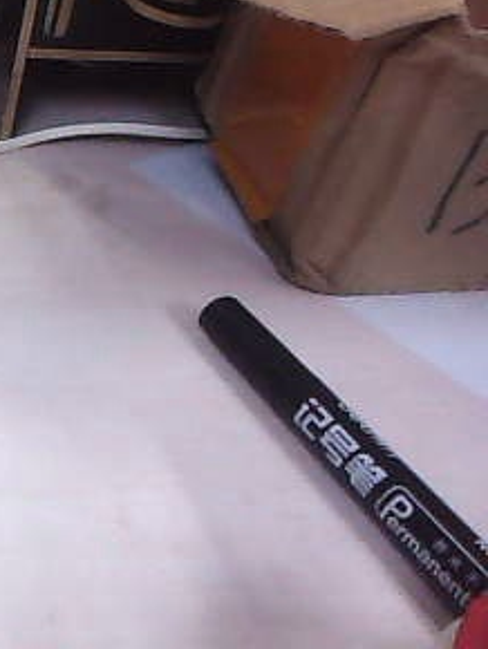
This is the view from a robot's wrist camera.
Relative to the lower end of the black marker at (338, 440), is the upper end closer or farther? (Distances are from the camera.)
farther
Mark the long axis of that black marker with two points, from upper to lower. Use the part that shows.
(210, 304) and (483, 597)
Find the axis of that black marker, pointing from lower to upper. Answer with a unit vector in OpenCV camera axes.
[-0.55, -0.62, 0.55]
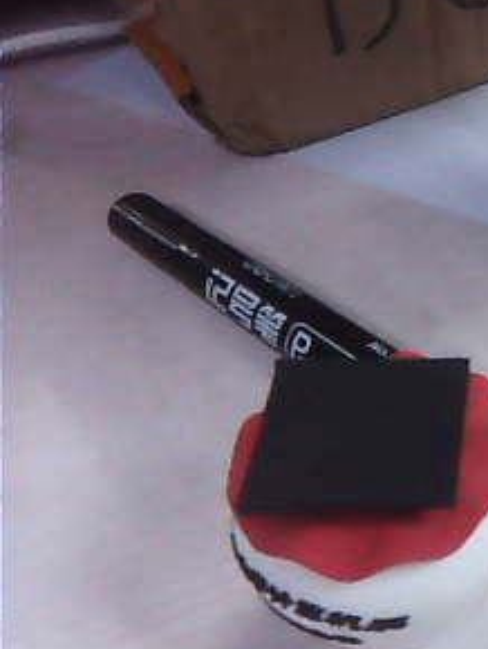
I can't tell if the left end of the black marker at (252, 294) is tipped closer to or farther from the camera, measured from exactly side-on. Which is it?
farther
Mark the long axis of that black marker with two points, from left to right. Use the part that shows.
(113, 205) and (378, 373)
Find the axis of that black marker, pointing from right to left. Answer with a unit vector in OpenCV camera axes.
[-0.57, -0.42, 0.71]
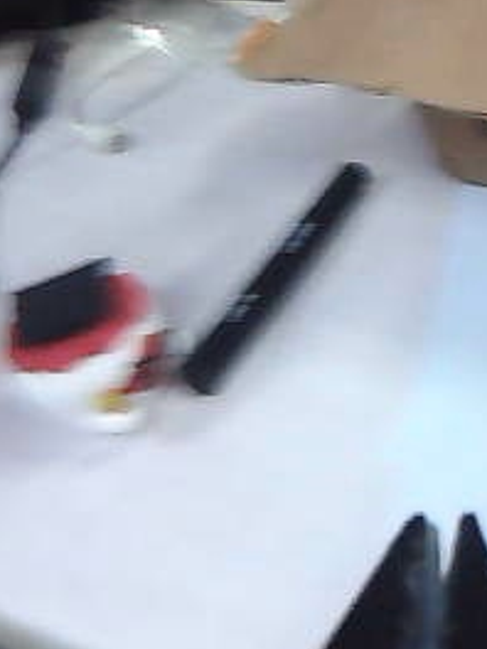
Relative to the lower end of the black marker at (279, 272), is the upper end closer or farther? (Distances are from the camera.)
farther
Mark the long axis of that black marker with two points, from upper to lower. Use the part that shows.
(363, 166) and (189, 386)
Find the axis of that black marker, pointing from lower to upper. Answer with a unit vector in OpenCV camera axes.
[0.49, -0.65, 0.58]
